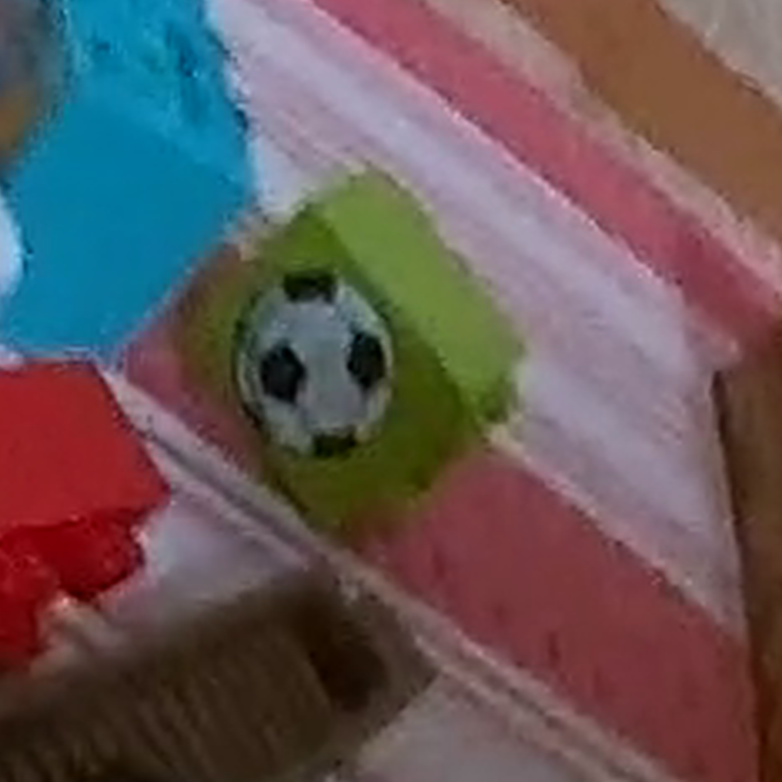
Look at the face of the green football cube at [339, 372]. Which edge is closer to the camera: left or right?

right

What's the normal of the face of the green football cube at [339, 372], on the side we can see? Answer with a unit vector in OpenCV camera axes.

(-0.29, 0.24, -0.93)

